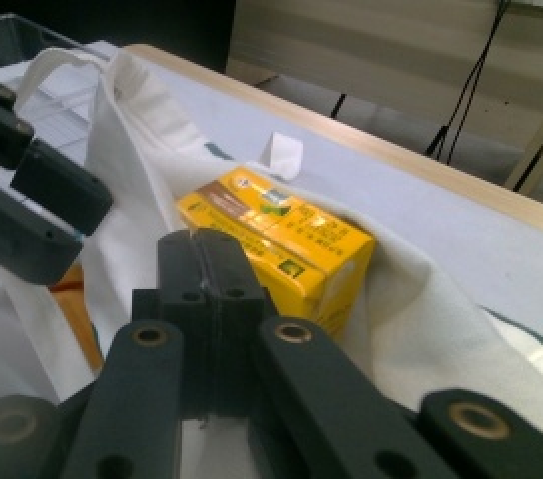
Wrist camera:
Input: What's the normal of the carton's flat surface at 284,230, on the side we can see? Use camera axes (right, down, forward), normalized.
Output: [0.11, -0.72, -0.68]
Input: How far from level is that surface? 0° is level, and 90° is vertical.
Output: 3 degrees
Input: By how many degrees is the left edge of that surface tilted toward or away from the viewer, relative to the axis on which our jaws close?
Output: away from the viewer by 4 degrees
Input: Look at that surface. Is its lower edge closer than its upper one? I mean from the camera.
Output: yes
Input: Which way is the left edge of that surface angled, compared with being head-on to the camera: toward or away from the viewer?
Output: toward the viewer
